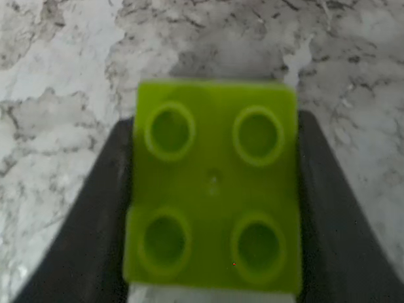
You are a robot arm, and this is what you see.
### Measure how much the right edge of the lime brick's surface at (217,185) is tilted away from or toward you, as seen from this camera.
Toward by 3 deg.

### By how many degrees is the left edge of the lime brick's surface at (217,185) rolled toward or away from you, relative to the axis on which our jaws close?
Away by 4 deg.

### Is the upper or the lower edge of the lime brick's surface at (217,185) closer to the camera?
Upper.

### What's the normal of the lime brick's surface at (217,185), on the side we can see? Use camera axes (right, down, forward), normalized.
(-0.07, 0.15, -0.99)

